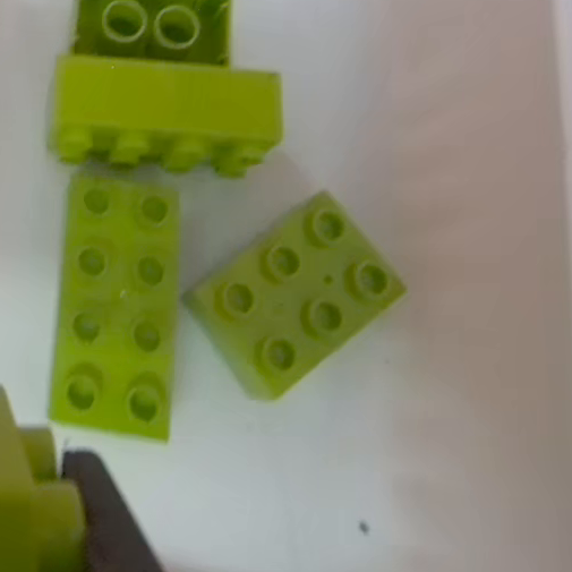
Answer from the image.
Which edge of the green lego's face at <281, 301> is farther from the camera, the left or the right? the right edge
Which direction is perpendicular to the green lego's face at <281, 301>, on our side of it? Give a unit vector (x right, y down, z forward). [0.33, -0.07, -0.94]
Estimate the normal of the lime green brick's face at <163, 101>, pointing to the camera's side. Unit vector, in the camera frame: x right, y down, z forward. [0.35, -0.08, -0.93]
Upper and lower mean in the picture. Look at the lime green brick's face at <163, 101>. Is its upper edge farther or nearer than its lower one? farther
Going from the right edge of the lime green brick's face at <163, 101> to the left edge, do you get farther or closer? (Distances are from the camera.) closer
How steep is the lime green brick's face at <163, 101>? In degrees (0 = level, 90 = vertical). 3 degrees
